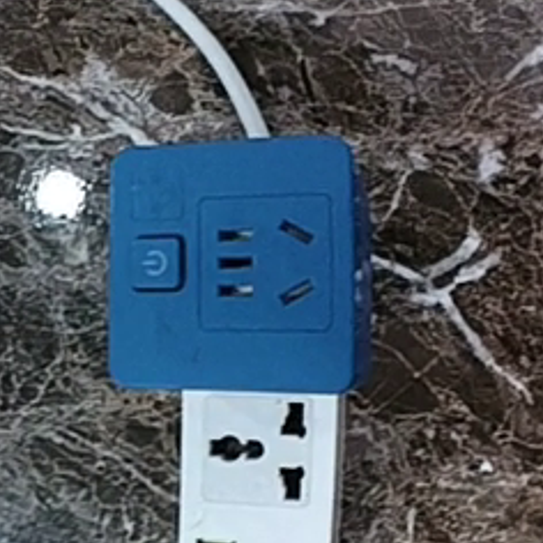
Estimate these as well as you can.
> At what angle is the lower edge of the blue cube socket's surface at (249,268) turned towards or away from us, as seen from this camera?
towards by 7 degrees
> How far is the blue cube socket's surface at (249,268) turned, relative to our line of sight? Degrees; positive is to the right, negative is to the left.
-12
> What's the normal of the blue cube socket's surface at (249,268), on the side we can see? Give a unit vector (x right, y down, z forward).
(-0.18, -0.11, -0.98)
